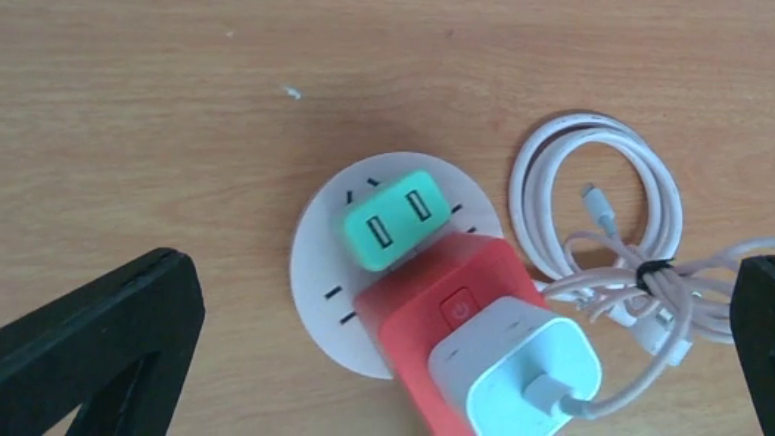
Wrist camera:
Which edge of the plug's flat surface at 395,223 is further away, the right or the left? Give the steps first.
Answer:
Normal (right, down, forward): [0.19, 0.00, -0.98]
Result: The right edge
